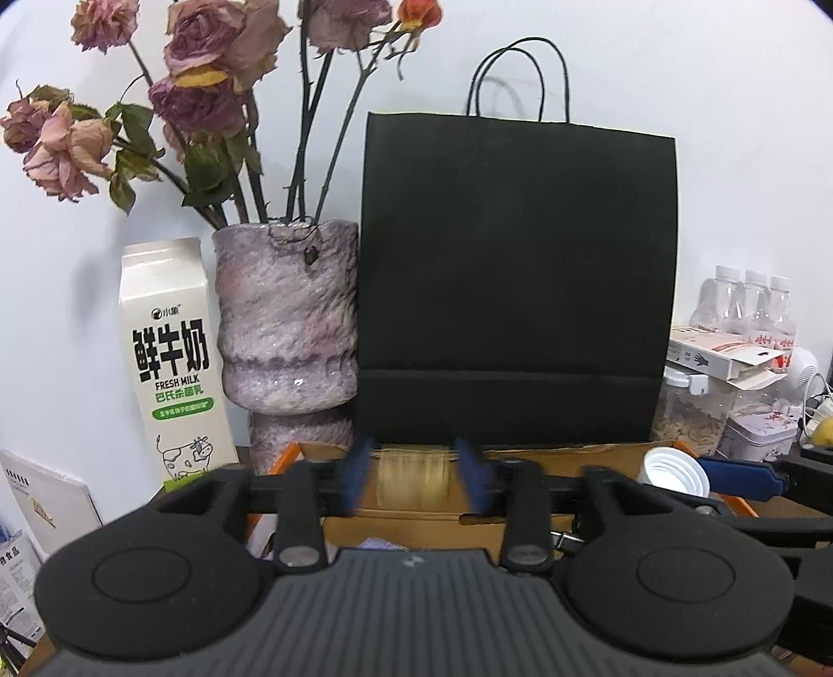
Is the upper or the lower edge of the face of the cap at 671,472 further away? the upper edge
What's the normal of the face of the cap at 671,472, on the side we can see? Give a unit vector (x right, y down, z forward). (0.01, -0.82, -0.58)
